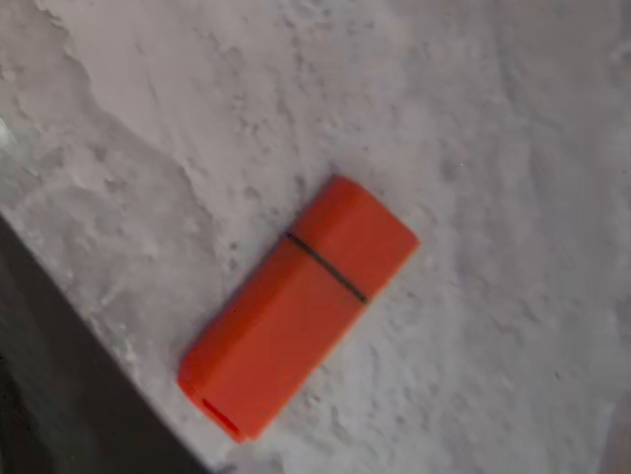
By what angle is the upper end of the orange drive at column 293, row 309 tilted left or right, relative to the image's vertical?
right by 38°
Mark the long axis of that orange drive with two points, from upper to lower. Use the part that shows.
column 380, row 199 and column 207, row 419
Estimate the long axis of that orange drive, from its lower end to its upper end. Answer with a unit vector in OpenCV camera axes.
(0.61, -0.79, 0.08)
